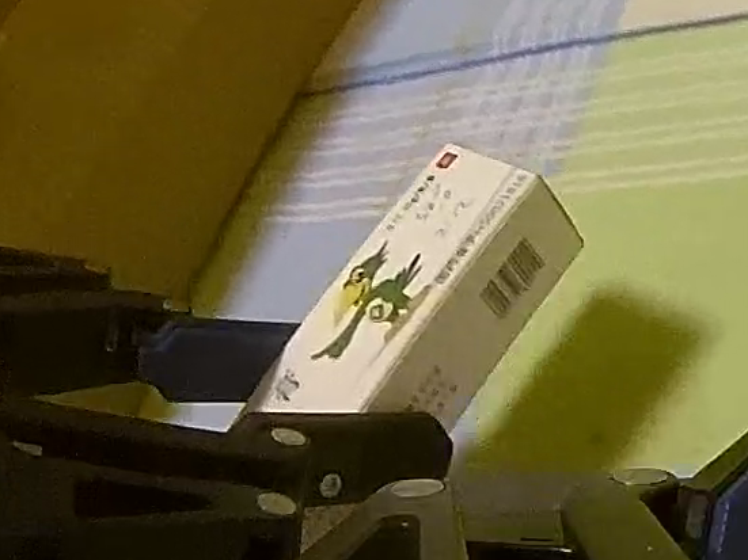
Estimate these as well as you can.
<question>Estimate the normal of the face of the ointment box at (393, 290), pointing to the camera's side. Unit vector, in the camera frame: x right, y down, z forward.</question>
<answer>(-0.56, -0.59, -0.58)</answer>
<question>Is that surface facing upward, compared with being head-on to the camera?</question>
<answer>Yes</answer>
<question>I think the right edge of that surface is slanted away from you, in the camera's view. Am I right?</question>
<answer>No</answer>
